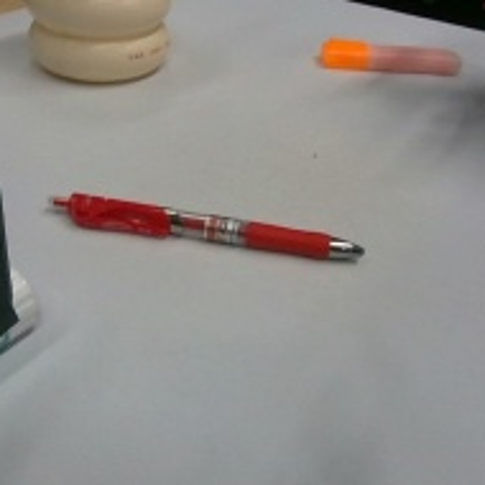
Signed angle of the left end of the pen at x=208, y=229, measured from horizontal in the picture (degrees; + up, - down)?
8
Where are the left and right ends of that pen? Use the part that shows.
x=51, y=206 and x=363, y=251
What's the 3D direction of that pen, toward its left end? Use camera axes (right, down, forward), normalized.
[-0.99, -0.14, 0.03]
